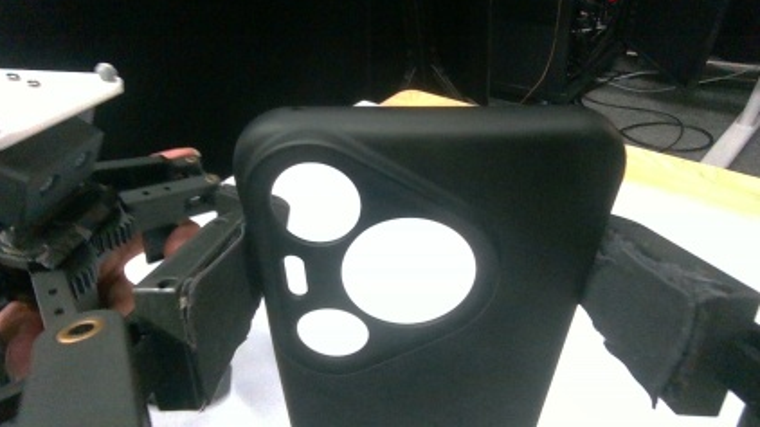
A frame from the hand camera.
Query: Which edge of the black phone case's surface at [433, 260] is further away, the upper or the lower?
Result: the lower edge
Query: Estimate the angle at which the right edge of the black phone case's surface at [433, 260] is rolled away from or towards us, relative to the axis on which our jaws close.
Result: 0°
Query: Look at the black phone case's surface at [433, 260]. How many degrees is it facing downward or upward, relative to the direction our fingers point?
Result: downward by 6°
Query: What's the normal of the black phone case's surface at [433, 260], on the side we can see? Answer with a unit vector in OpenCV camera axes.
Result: x=0.00, y=0.41, z=-0.91
